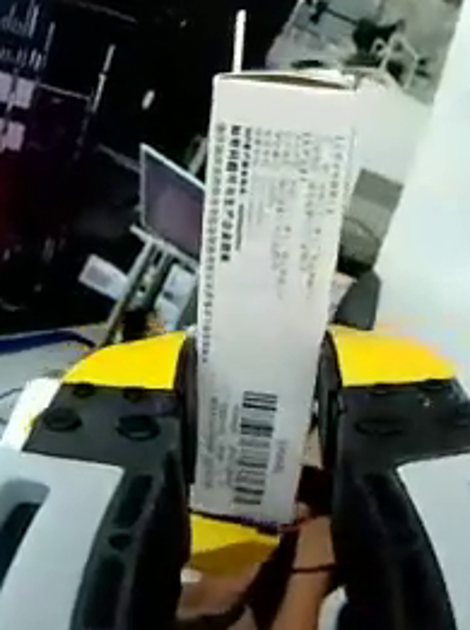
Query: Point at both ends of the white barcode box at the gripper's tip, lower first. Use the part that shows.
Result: x=243, y=521 and x=286, y=69
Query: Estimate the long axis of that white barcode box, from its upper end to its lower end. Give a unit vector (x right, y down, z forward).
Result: [-0.07, 0.90, 0.43]
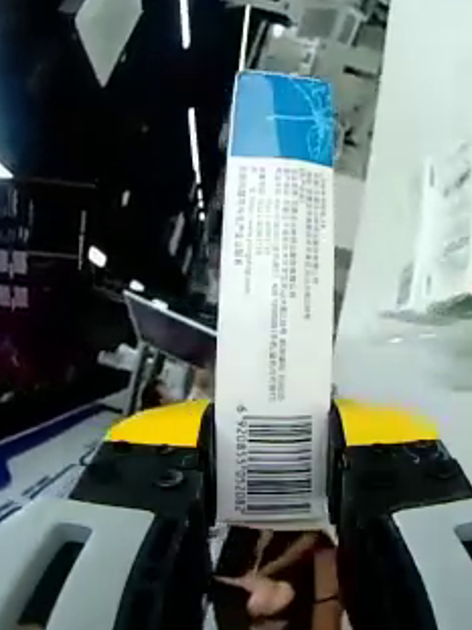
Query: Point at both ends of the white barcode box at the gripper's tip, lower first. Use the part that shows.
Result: x=266, y=524 and x=283, y=74
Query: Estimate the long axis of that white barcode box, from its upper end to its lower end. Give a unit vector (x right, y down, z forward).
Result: [-0.05, 1.00, -0.07]
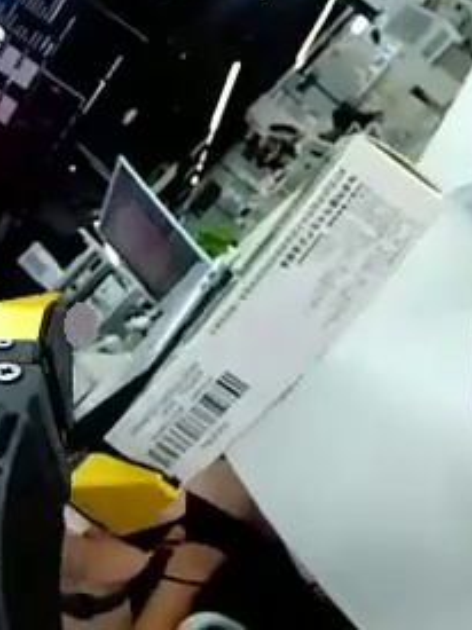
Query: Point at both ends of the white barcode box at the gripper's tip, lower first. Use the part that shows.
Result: x=135, y=466 and x=402, y=157
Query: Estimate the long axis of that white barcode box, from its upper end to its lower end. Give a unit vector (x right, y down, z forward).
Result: [-0.60, 0.74, 0.30]
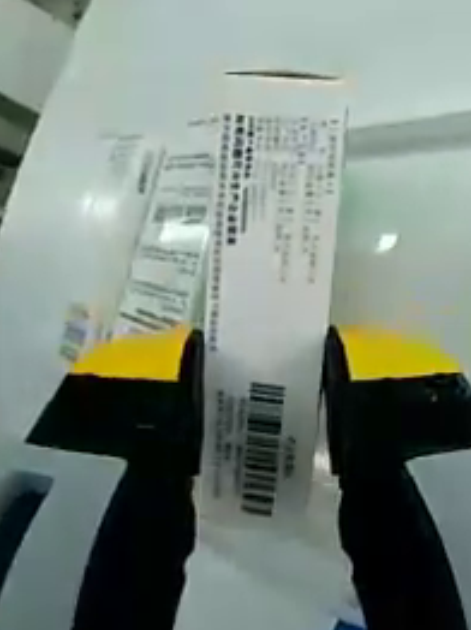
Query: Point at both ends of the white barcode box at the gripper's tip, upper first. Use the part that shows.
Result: x=281, y=73 and x=250, y=522
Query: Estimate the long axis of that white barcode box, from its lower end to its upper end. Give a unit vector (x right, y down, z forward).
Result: [0.06, -0.95, -0.32]
